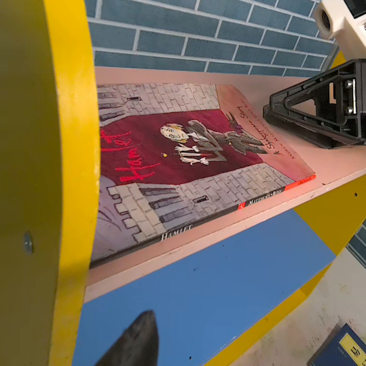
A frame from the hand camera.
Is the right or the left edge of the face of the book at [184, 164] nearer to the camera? Left.
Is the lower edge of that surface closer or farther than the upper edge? Closer.
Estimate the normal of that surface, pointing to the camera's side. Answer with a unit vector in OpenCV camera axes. (0.22, -0.73, -0.65)
